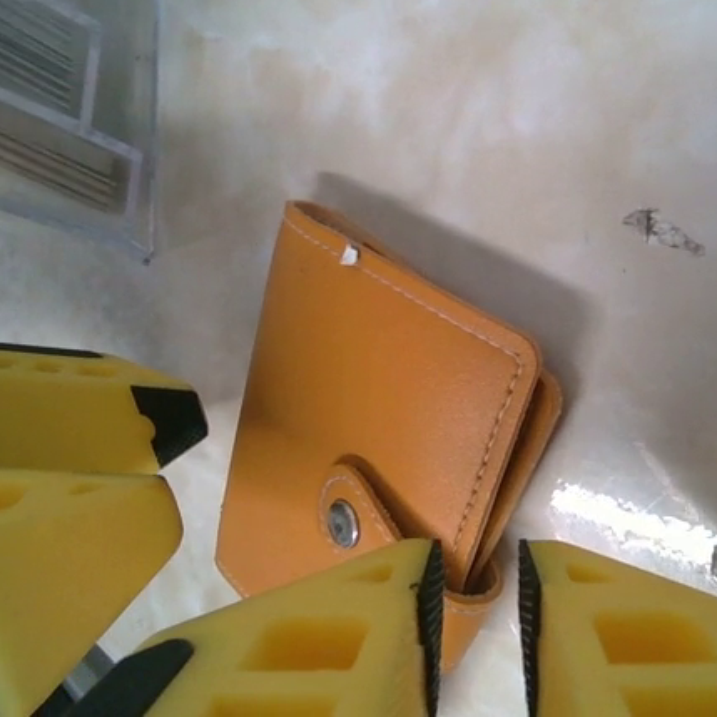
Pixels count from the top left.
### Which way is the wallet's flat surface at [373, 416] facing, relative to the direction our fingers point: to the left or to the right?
left

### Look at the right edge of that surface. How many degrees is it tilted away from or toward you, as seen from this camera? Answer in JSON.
{"direction": "toward", "degrees": 48}

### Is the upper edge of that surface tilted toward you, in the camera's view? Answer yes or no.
yes

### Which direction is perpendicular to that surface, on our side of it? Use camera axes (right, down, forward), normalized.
(-0.74, 0.13, -0.66)

